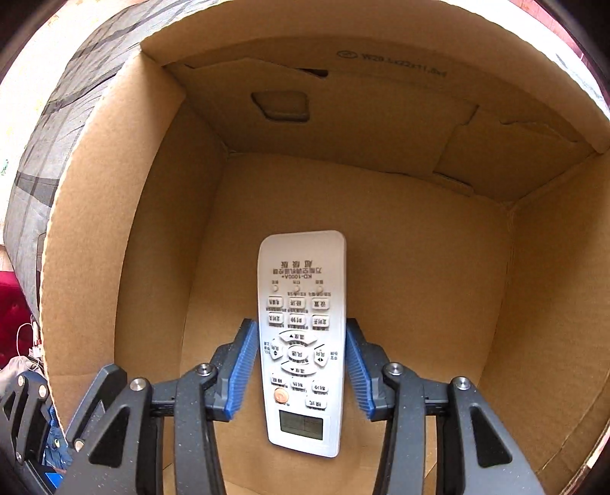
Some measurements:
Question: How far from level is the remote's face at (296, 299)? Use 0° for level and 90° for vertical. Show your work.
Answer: Normal (right, down, forward): x=-0.35, y=-0.15, z=-0.92
Up: x=-0.17, y=-0.13, z=-0.98
Result: 10 deg.

